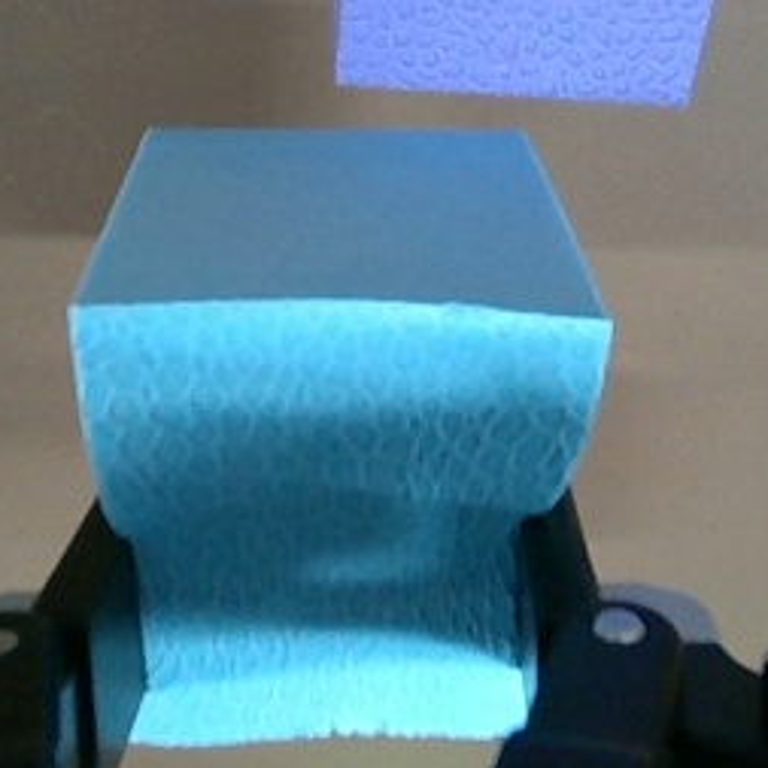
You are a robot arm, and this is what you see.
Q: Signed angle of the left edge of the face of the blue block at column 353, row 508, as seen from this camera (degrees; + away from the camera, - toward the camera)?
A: 0
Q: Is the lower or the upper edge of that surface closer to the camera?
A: upper
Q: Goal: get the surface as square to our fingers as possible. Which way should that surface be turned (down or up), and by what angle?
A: turn it 11 degrees up
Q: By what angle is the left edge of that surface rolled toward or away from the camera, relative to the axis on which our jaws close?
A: 2 degrees toward
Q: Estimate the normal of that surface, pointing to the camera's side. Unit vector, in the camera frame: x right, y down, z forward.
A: (0.02, 0.52, -0.85)
